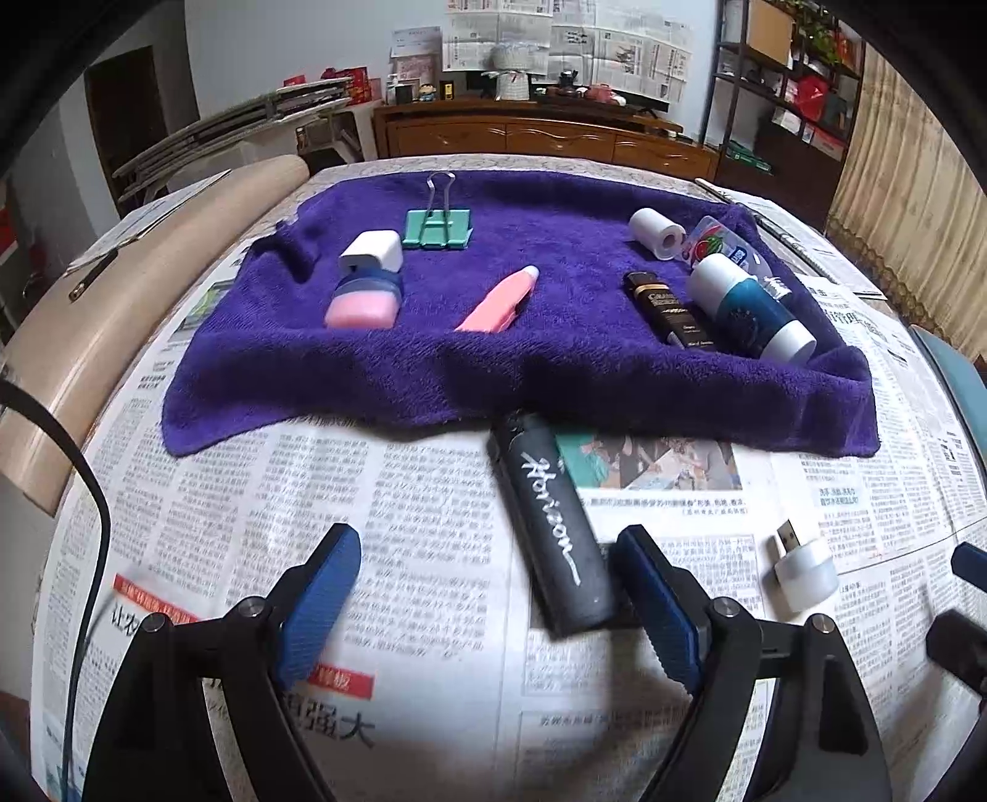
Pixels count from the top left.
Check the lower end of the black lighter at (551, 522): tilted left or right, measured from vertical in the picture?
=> Right
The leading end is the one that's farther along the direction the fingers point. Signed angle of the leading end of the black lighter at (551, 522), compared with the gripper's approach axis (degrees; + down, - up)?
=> -39
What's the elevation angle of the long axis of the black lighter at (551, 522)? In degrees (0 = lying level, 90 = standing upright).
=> 1°
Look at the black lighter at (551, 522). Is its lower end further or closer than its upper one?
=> Closer
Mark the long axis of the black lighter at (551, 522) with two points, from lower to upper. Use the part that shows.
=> (592, 627) and (507, 416)
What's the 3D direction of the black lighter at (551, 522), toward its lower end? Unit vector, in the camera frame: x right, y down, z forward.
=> x=0.30, y=0.74, z=-0.60
